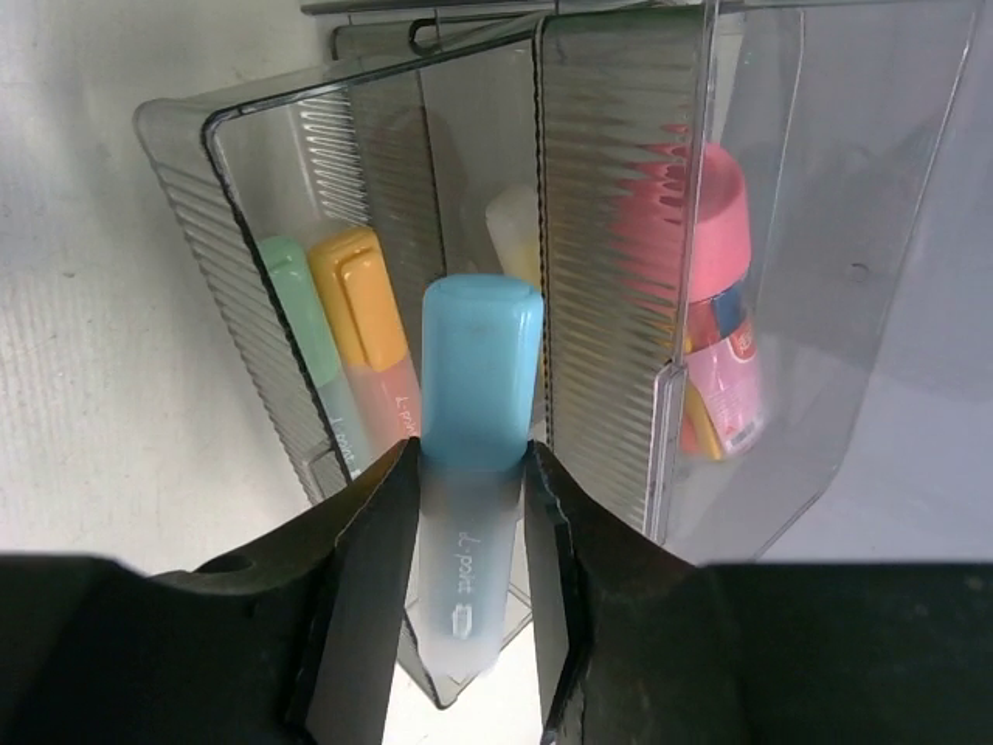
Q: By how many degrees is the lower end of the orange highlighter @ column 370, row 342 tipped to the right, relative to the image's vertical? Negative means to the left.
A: 18
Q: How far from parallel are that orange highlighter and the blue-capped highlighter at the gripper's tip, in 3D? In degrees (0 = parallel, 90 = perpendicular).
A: 19 degrees
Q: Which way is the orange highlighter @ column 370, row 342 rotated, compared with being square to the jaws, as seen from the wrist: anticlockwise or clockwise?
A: anticlockwise
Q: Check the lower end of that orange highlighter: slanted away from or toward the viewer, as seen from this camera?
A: away from the viewer
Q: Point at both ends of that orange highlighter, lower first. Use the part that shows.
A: column 405, row 448 and column 334, row 233
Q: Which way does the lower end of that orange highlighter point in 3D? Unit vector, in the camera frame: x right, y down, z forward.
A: (0.14, 0.78, 0.61)
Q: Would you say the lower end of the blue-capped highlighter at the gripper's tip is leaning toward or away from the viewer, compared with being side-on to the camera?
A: away from the viewer
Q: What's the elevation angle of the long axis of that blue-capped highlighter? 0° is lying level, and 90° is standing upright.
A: 1 degree
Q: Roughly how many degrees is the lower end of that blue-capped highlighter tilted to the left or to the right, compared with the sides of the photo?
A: 3 degrees to the left
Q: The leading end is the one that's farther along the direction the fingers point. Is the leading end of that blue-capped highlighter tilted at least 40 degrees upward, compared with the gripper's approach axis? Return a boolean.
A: true
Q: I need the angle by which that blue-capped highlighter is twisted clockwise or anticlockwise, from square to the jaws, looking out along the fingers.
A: 4 degrees clockwise
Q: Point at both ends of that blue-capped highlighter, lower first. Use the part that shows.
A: column 458, row 679 and column 479, row 274
